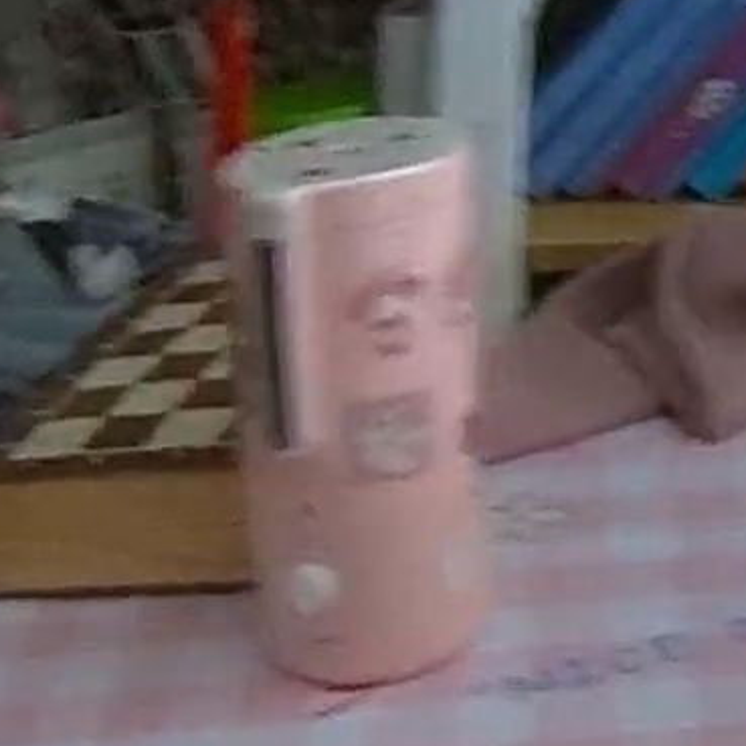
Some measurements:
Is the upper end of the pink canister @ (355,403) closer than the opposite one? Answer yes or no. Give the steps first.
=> Ends: upper (360,119); lower (375,687)
Axis, lower to upper (right, down, forward): [-0.05, -0.94, -0.35]
Result: Yes.
